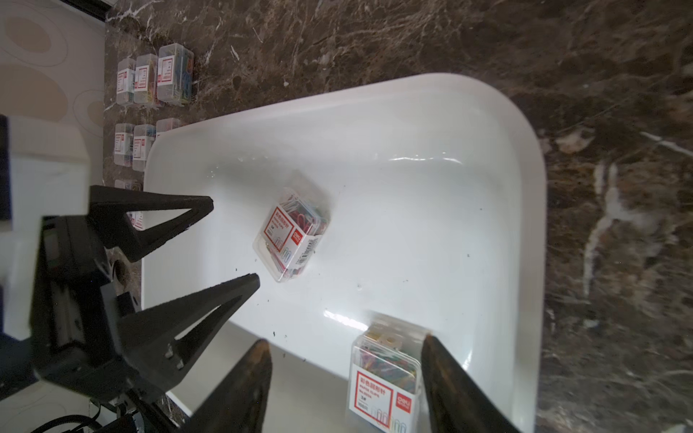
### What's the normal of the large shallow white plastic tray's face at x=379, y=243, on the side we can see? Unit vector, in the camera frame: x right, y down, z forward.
x=-0.50, y=0.02, z=-0.87

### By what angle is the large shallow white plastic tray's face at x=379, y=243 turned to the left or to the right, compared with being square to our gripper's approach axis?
32 deg left.

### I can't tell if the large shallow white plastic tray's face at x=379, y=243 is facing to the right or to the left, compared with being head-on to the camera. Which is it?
Left.

